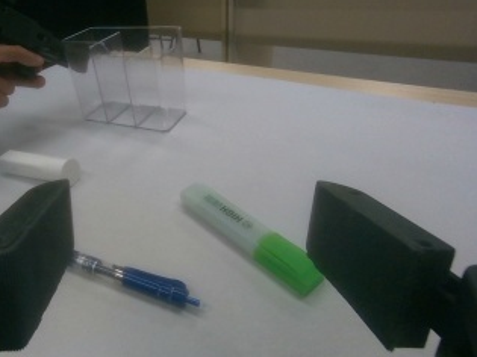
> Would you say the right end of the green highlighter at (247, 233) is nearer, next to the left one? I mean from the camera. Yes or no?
Yes
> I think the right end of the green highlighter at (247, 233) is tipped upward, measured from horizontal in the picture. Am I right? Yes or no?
No
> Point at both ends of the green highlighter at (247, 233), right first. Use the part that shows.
(318, 285) and (184, 188)
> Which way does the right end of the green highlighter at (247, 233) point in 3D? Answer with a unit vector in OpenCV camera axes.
x=0.72, y=0.43, z=-0.54
